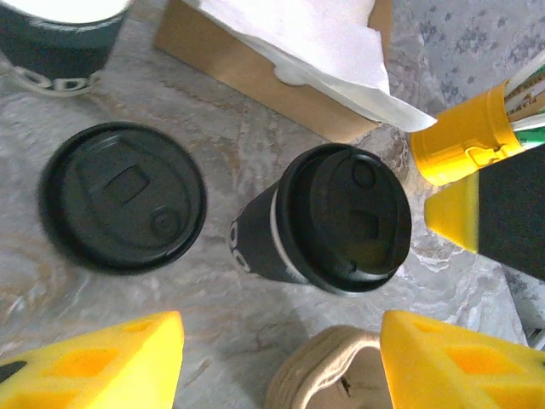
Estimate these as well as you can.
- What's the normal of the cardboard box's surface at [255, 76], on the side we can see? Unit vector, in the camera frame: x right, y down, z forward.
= [-0.22, 0.93, -0.29]
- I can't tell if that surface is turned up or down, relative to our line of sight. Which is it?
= down
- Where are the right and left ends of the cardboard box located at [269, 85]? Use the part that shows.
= [366, 142] and [161, 22]
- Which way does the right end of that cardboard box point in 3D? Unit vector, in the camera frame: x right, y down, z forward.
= [0.83, 0.33, 0.44]
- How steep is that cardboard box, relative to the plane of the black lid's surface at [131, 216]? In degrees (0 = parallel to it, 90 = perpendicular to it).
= 5 deg
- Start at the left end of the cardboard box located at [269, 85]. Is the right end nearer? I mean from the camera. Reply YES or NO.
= NO
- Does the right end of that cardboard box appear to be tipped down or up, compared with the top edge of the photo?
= down
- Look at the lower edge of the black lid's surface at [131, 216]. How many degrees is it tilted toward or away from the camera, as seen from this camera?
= toward by 2 deg
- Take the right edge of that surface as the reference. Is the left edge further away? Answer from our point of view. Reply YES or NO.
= NO
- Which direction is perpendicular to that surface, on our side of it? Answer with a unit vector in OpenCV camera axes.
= [0.56, -0.07, -0.82]
